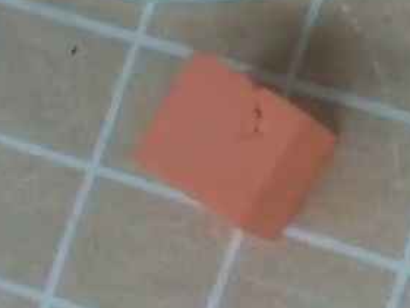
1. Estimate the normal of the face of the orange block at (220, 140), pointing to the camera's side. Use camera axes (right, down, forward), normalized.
x=-0.34, y=-0.17, z=-0.93
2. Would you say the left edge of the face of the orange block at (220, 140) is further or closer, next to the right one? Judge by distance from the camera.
Further.
